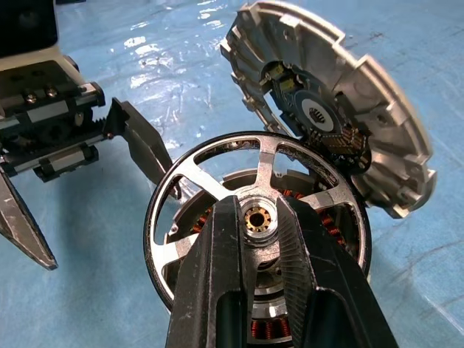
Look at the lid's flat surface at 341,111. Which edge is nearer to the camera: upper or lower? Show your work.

Normal (right, down, forward): (-0.78, 0.60, -0.18)
Result: Upper.

